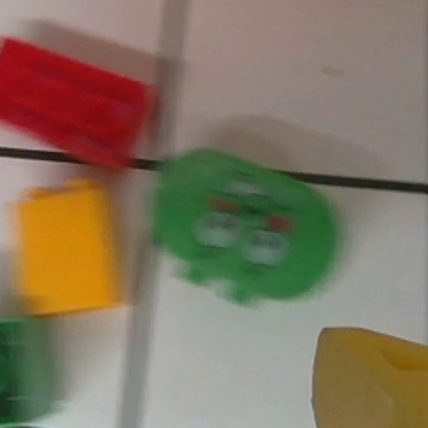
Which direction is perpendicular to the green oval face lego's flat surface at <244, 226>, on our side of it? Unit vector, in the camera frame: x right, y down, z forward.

[-0.04, -0.13, -0.99]

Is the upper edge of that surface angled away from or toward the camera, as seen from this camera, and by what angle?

away by 7 degrees

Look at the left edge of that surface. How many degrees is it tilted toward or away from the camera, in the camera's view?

0 degrees

